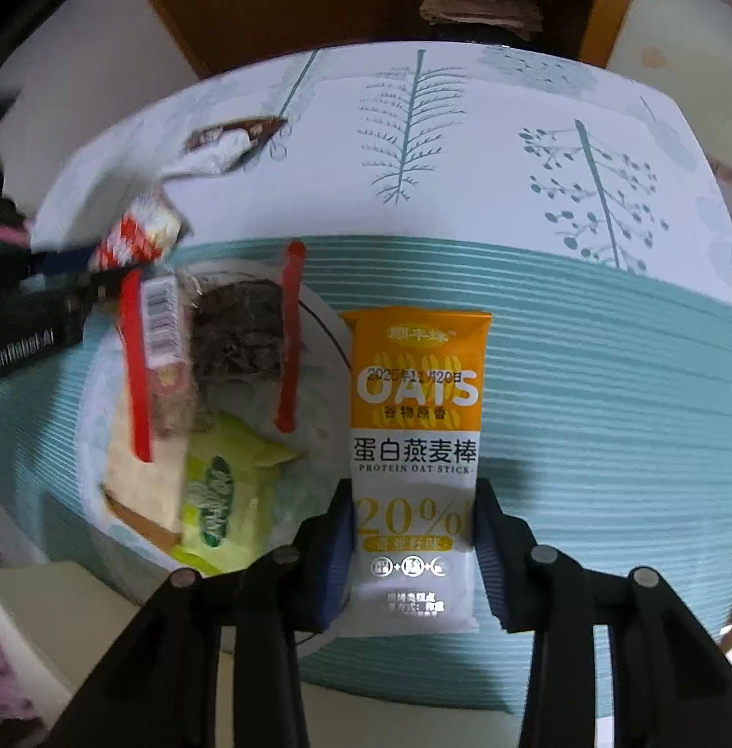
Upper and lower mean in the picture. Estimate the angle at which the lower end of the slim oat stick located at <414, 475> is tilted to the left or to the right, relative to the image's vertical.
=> Left by 3 deg
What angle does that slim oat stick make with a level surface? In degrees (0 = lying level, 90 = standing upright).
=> 1 deg
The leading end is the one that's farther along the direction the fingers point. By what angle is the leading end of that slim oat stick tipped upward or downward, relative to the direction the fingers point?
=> Up by 71 deg
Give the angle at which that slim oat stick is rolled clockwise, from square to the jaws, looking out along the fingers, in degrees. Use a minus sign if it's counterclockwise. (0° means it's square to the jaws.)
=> 3
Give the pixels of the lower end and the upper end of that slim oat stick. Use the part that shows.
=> <405, 641> and <423, 307>
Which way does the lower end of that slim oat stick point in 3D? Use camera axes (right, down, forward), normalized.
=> x=-0.06, y=0.99, z=-0.13
